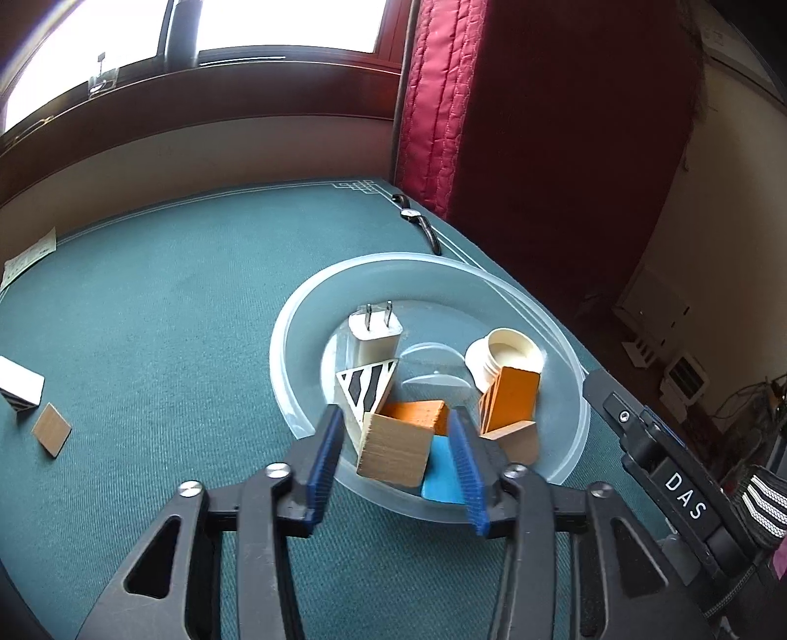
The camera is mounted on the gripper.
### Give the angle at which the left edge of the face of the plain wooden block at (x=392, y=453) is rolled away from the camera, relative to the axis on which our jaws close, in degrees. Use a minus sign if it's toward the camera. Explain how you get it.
Normal (right, down, forward): x=-0.03, y=-0.19, z=-0.98
Line between the fingertips: x=1.00, y=0.01, z=0.01
Result: 2

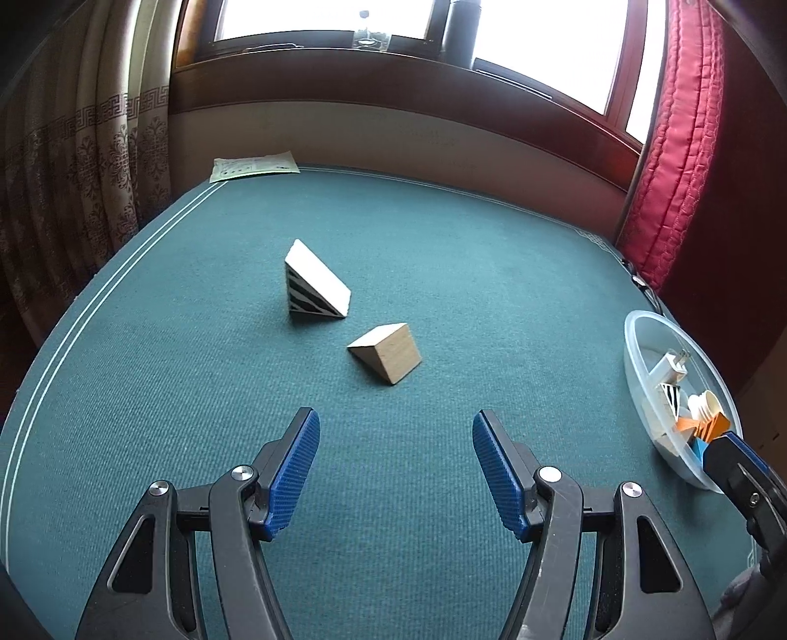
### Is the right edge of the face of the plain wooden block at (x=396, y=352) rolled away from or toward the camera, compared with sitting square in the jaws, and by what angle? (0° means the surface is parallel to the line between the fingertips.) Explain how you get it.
Normal (right, down, forward): x=0.66, y=-0.13, z=-0.74
Line between the fingertips: x=1.00, y=0.01, z=0.01
Result: away by 40 deg

